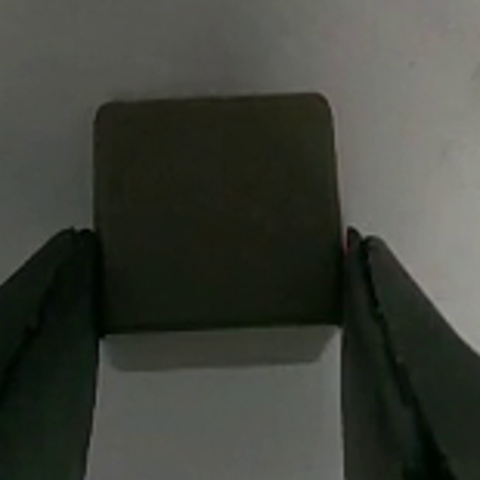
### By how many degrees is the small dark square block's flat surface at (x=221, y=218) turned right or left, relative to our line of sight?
Left by 1°

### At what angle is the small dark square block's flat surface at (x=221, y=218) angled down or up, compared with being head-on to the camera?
Up by 1°

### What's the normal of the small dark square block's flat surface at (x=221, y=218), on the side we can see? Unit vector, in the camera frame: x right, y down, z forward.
[0.00, 0.00, -1.00]

